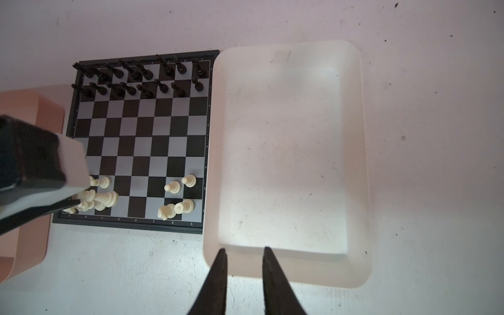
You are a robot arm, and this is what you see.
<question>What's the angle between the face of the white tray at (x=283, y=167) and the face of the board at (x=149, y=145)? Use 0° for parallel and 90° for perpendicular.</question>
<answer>0 degrees.</answer>
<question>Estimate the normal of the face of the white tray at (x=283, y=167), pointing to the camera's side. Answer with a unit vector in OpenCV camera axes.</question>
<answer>x=-0.09, y=-0.15, z=-0.99</answer>
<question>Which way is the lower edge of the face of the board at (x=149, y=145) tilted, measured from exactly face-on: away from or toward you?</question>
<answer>Toward me.</answer>
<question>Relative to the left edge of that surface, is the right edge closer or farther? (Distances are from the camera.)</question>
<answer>Closer.</answer>
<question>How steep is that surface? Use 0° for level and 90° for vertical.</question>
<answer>0 degrees.</answer>
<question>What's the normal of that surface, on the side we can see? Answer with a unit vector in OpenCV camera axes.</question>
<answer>x=-0.10, y=-0.14, z=-0.99</answer>
